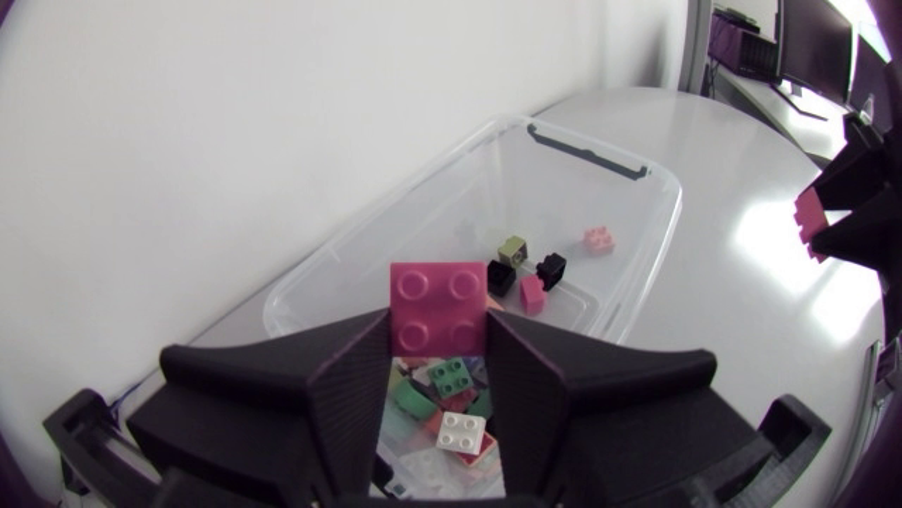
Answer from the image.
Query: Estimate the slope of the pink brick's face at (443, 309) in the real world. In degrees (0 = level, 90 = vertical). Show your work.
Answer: Normal (right, down, forward): [0.05, -0.07, -1.00]
Up: [-0.16, -0.61, -0.78]
Result: 36 degrees
